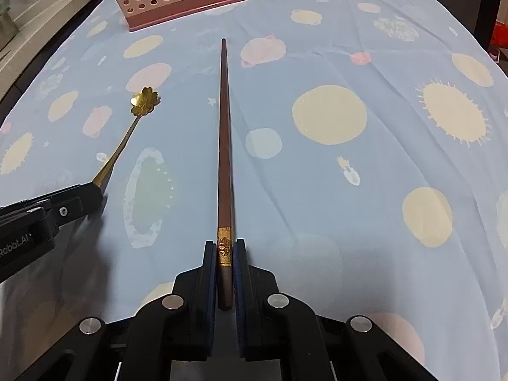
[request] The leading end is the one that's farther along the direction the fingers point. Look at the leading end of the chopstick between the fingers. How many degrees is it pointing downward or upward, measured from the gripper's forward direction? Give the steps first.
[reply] Ends: upper (x=224, y=38); lower (x=226, y=310)
Axis, lower to upper (right, down, forward): (-0.07, -0.83, 0.55)
Fingers: (-0.10, -0.28, 0.95)
Result: upward by 40°
